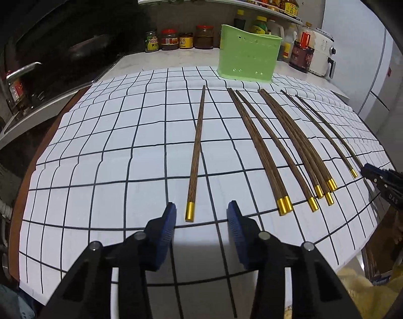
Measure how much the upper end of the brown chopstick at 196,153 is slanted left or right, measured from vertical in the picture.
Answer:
right by 6°
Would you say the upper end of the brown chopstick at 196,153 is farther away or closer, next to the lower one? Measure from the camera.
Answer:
farther away
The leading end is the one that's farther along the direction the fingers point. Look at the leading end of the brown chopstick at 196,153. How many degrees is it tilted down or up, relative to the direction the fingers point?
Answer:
up by 38°
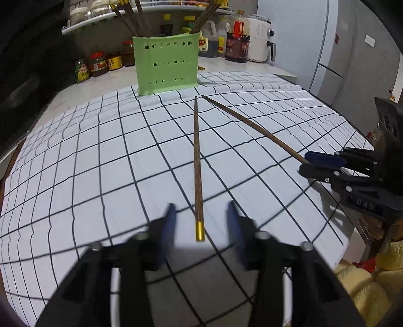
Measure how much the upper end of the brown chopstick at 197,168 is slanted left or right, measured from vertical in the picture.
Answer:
left by 2°
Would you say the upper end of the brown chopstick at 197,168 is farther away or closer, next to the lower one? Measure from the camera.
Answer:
farther away
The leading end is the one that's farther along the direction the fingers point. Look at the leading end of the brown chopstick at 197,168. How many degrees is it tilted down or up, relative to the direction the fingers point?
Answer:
up by 34°
